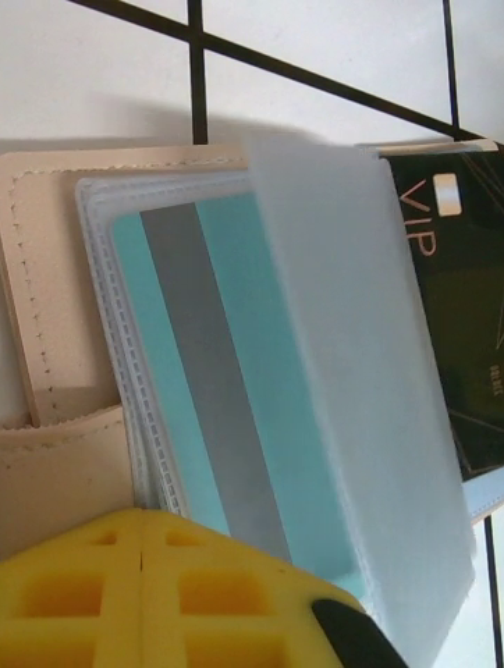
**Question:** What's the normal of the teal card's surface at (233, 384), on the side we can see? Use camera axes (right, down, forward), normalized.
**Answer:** x=0.65, y=-0.10, z=-0.75

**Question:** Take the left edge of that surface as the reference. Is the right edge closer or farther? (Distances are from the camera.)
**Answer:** farther

